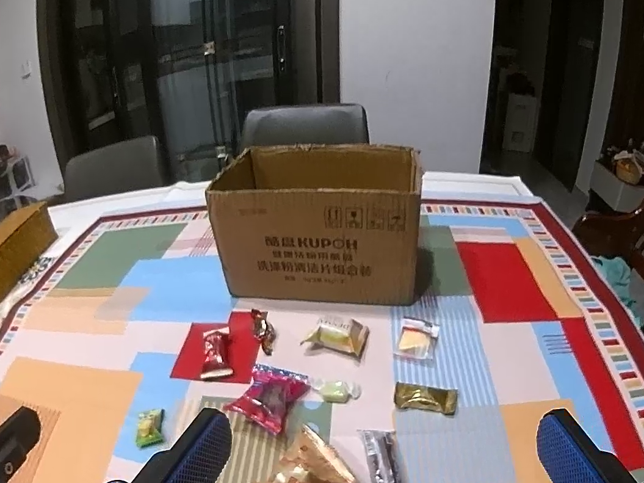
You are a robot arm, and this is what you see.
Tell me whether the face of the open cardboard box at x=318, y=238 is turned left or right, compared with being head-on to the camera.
Left
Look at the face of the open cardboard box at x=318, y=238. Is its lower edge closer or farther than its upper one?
Farther
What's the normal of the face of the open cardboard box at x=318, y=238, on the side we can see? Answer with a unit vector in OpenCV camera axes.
x=-0.20, y=0.55, z=-0.81
